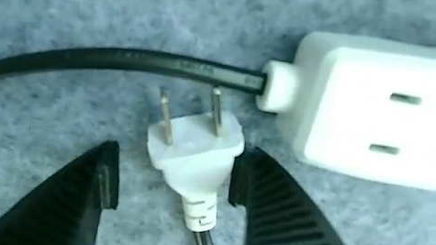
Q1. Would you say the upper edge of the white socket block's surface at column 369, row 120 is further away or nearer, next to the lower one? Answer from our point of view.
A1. Nearer

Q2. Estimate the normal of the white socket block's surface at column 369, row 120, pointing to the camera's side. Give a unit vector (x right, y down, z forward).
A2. x=0.06, y=0.52, z=-0.85

